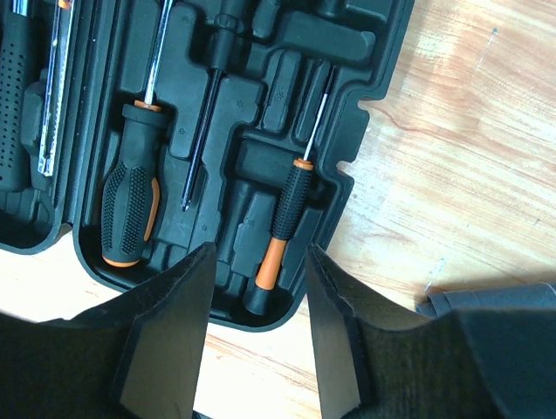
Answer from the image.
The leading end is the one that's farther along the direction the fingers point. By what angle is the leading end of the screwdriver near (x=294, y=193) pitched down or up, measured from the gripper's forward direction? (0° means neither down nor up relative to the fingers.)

up by 53°

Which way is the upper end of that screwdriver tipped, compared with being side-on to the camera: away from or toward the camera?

toward the camera

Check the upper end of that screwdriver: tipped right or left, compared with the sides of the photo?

right

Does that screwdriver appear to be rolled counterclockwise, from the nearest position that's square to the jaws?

no

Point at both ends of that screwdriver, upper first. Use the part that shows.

(x=335, y=67) and (x=255, y=313)

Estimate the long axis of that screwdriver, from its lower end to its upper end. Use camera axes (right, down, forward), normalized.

x=0.29, y=-0.93, z=-0.22

